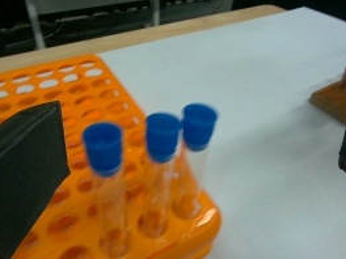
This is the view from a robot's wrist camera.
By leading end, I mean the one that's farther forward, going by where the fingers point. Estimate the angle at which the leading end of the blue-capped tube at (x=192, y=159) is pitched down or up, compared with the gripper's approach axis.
70 degrees down.
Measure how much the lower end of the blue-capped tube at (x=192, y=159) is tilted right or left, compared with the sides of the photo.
9 degrees left.
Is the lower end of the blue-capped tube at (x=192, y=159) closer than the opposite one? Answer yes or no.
No.
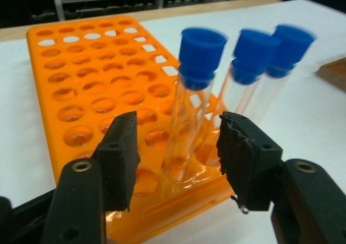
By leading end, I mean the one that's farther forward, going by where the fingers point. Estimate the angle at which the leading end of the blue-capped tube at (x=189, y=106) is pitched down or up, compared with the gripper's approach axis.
63 degrees down.
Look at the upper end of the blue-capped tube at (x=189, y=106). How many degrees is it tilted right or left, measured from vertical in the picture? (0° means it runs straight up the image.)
12 degrees right.
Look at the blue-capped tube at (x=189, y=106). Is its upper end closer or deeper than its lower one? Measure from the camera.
Closer.
